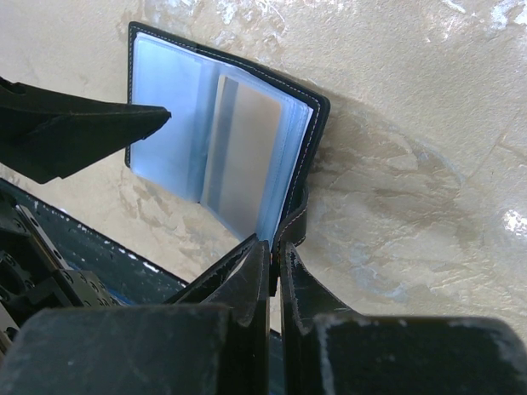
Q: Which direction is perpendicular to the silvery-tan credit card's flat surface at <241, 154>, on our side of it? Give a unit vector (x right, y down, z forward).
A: (-0.72, 0.20, -0.67)
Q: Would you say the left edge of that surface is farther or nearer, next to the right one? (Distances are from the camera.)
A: farther
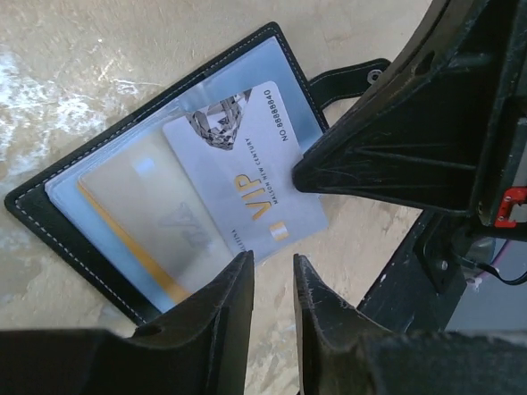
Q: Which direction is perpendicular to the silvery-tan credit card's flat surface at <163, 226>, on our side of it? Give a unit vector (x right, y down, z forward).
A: (0.47, 0.20, -0.86)
